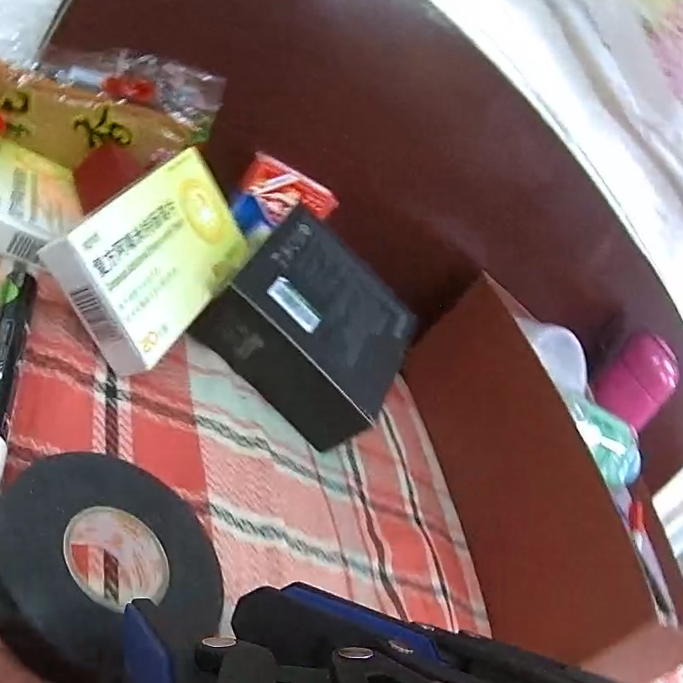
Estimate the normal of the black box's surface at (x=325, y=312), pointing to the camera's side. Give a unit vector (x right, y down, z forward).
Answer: (0.66, -0.44, -0.61)
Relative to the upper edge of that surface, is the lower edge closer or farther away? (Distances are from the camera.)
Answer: Closer
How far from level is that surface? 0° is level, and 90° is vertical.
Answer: 22 degrees
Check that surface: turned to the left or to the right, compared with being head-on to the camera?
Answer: Right
